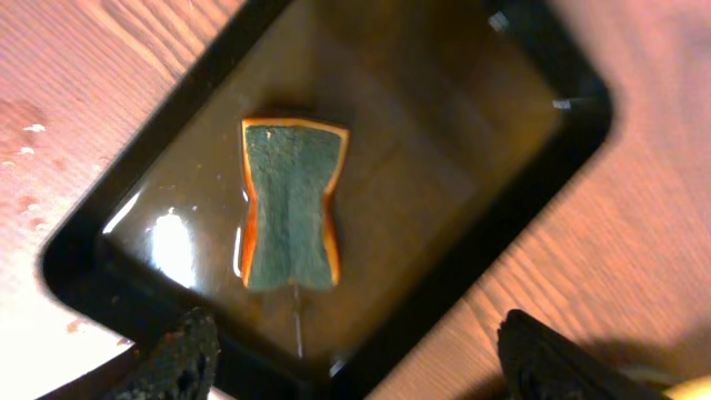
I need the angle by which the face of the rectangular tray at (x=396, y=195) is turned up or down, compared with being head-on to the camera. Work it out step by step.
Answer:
Normal (right, down, forward): x=0.18, y=0.26, z=-0.95
Result: 15° down
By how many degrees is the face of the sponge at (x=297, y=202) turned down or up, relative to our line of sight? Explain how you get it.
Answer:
Normal (right, down, forward): x=0.17, y=0.26, z=-0.95
Result: 16° down
